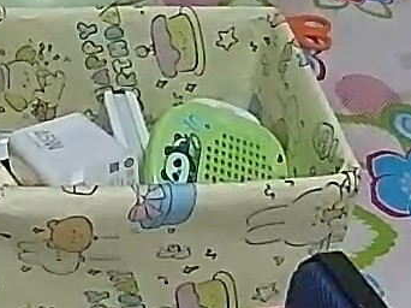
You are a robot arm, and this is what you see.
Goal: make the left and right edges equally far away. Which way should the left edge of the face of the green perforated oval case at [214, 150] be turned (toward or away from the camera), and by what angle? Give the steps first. Normal (right, down, forward): x=0.62, y=-0.21, z=-0.76
Result: turn it 40 deg away from the camera
